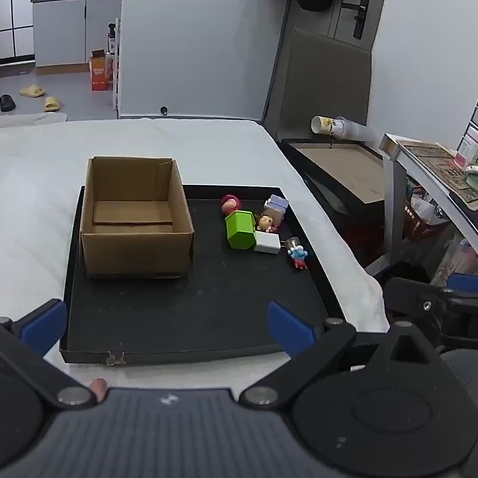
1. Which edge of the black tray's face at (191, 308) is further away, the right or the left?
right
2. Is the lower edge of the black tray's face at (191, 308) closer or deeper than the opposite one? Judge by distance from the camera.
closer
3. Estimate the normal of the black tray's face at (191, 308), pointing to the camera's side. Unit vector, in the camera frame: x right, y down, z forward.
x=0.24, y=-0.70, z=-0.67
